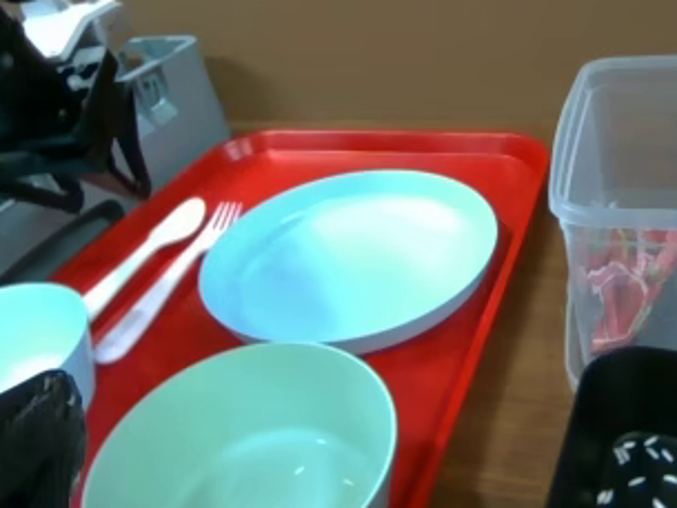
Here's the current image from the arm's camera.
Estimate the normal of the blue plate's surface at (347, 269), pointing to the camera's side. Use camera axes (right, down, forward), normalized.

[-0.20, -0.81, -0.55]

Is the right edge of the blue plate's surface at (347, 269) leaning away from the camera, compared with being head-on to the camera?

No

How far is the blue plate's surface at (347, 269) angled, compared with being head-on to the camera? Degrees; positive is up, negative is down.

55

